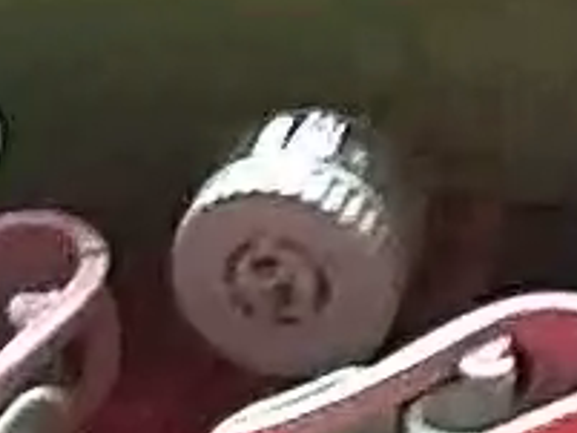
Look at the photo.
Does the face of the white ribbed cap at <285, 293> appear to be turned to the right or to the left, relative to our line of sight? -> left
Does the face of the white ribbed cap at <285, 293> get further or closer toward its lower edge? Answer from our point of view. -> further
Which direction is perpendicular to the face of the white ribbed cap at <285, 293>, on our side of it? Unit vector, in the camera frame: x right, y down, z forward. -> [-0.31, 0.50, -0.81]
